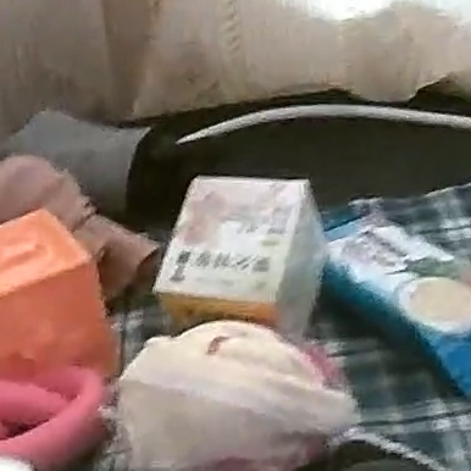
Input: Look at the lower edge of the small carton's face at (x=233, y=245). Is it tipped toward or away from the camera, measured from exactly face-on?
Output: toward
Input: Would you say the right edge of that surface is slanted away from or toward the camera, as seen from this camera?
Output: toward
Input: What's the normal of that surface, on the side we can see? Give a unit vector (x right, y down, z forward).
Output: x=-0.26, y=-0.56, z=-0.79
